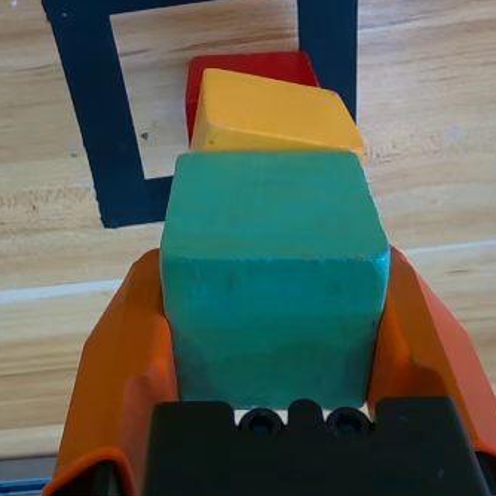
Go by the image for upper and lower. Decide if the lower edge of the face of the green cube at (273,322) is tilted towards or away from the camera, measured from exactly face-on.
Away
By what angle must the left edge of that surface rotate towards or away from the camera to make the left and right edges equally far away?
Turn it away from the camera by 4°
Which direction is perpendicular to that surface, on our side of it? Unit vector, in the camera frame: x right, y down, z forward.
[0.02, 0.55, -0.84]
